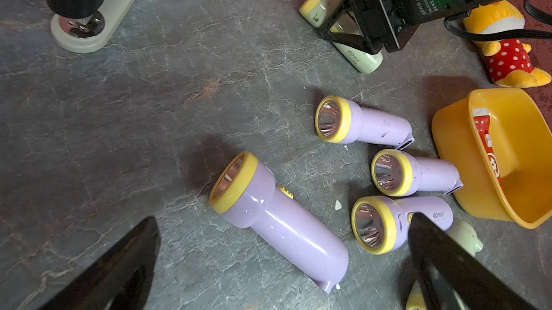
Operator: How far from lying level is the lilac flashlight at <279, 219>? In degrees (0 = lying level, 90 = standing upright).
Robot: 7°
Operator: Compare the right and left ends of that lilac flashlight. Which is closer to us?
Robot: left
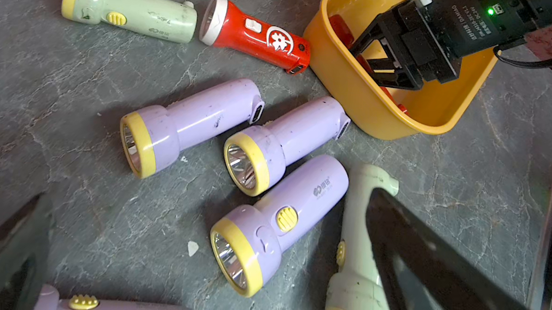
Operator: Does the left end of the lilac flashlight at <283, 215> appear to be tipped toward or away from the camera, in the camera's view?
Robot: toward
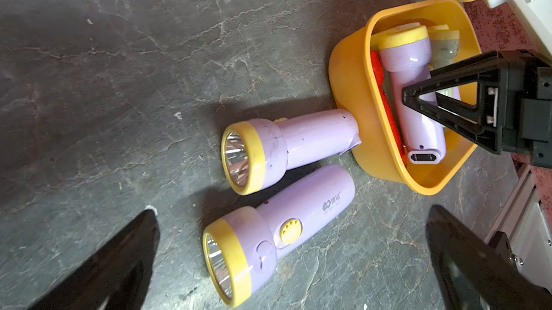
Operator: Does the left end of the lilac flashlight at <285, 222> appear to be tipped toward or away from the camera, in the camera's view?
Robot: toward
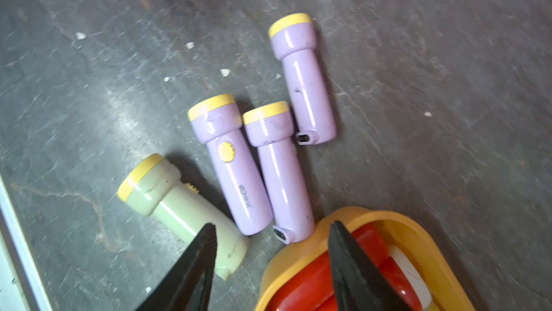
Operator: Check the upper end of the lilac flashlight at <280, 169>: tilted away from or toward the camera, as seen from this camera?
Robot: toward
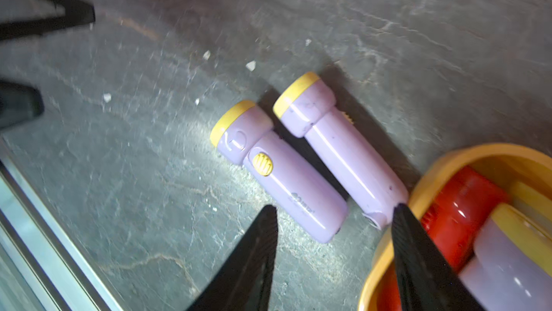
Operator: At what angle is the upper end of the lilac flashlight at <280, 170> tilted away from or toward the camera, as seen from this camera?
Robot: away by 3°
